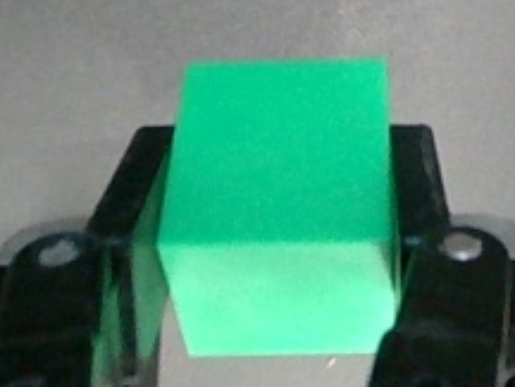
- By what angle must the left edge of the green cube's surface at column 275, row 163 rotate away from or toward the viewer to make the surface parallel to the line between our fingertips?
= turn it 1° away from the viewer
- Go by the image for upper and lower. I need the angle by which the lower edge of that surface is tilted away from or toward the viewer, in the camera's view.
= 35° toward
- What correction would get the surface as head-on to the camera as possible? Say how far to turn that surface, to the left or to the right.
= turn it 4° right
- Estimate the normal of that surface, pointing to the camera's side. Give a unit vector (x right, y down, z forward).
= (-0.07, -0.54, -0.84)
